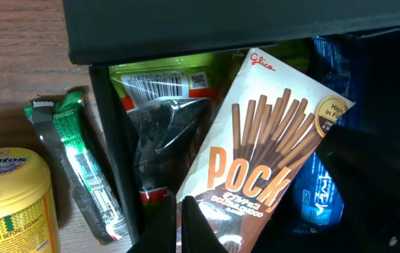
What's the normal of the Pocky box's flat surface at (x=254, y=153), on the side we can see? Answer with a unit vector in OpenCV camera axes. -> [0.14, 0.26, -0.95]
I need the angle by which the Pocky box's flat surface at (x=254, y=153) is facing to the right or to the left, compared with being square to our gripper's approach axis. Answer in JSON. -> {"direction": "right", "degrees": 3}
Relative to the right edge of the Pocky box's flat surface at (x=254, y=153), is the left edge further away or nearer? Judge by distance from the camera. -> Nearer
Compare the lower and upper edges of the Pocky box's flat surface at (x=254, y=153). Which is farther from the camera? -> Lower
